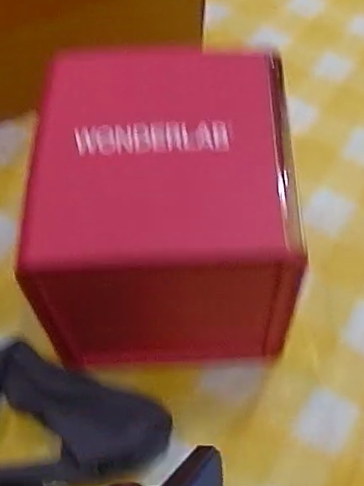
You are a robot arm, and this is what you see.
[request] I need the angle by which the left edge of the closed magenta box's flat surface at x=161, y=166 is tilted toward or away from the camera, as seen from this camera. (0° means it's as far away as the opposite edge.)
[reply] away from the camera by 4°
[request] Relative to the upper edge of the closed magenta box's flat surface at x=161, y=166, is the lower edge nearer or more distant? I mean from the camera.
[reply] nearer
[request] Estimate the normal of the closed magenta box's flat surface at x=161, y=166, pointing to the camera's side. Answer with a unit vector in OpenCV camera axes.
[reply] (-0.04, -0.51, -0.86)
